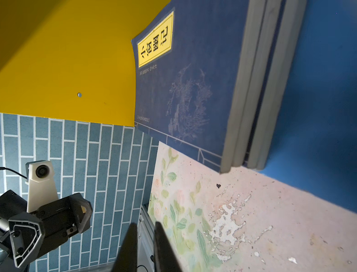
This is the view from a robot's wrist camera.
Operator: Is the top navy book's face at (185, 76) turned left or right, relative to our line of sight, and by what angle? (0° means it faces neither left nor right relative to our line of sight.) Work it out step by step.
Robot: Normal (right, down, forward): (-0.83, 0.00, -0.56)
Result: left by 55°
